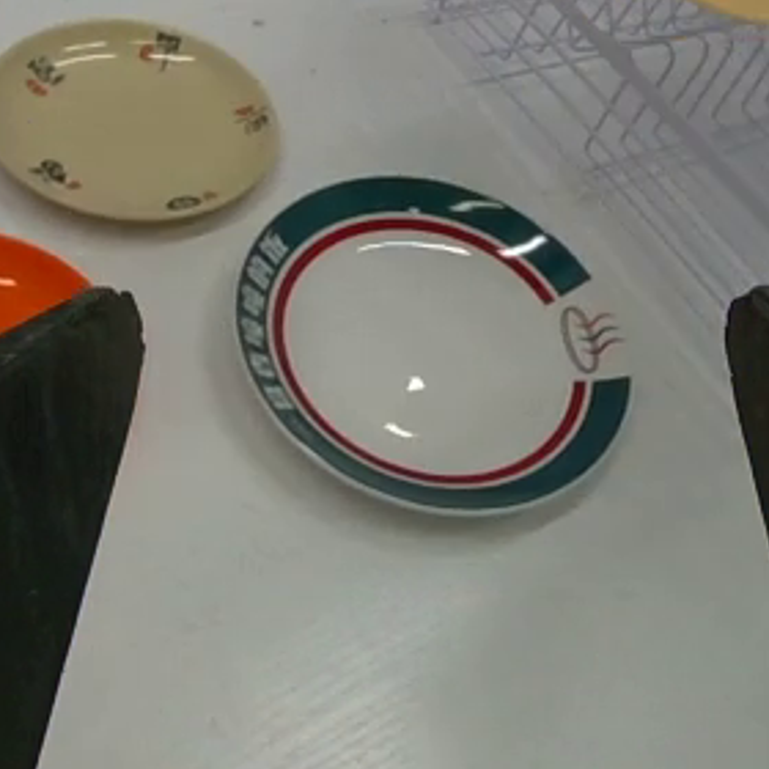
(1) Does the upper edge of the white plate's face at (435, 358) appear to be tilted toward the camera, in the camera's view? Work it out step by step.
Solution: Normal (right, down, forward): (0.24, -0.55, -0.80)
Result: nope
